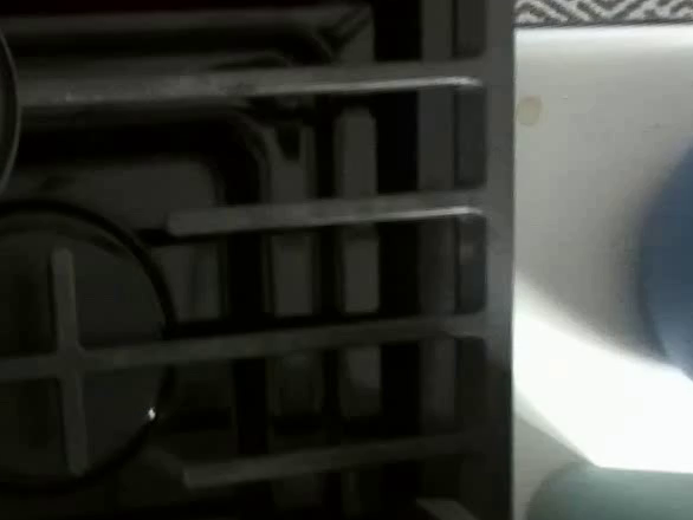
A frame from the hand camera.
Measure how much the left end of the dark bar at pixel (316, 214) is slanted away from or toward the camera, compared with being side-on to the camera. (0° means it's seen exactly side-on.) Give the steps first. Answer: Ends: left (168, 224); right (482, 202)
Axis, right to left (right, down, forward): x=-0.84, y=0.04, z=-0.54
Result: Toward by 32°.
